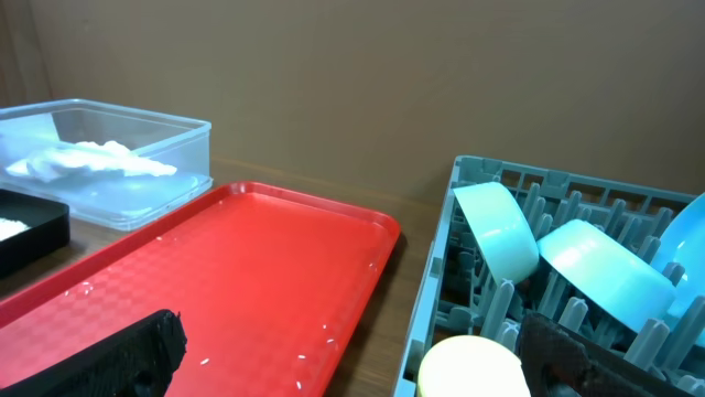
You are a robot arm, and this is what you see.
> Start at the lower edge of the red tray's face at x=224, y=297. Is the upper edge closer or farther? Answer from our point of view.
Farther
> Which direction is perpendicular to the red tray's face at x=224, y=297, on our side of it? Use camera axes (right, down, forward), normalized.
[0.09, -0.90, -0.42]
